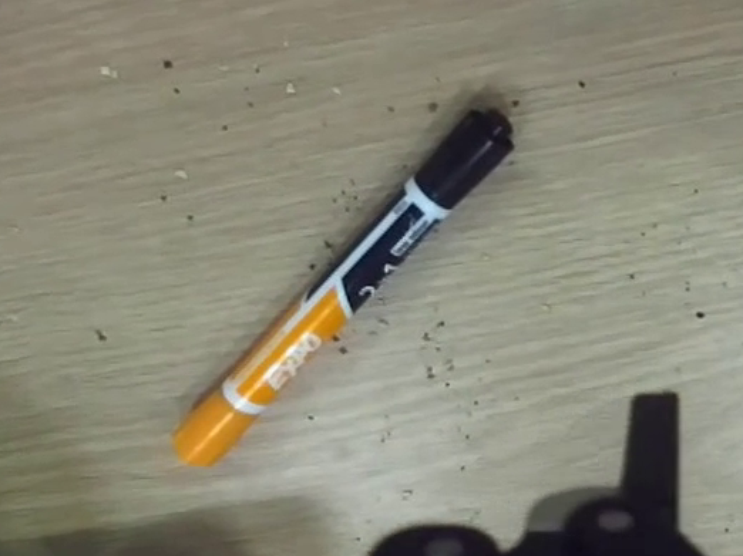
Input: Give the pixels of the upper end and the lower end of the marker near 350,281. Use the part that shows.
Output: 504,116 and 182,460
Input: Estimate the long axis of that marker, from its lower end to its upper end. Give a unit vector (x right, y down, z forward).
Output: (0.59, -0.66, -0.46)
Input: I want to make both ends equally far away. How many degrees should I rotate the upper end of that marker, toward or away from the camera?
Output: Turn it away from the camera by 30°
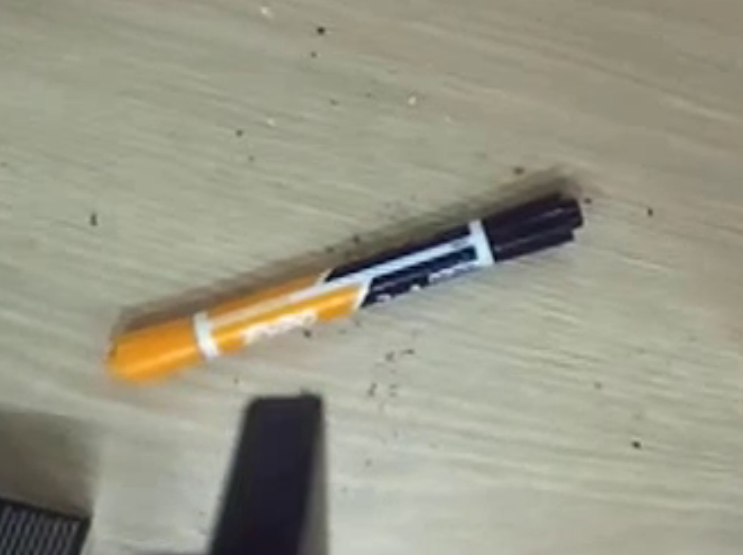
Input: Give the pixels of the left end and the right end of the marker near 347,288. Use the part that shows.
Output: 107,366 and 582,211
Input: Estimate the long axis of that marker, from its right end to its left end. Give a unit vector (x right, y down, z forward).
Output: (-0.94, 0.31, 0.11)
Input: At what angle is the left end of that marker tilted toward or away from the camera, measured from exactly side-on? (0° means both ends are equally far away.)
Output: Away from the camera by 7°
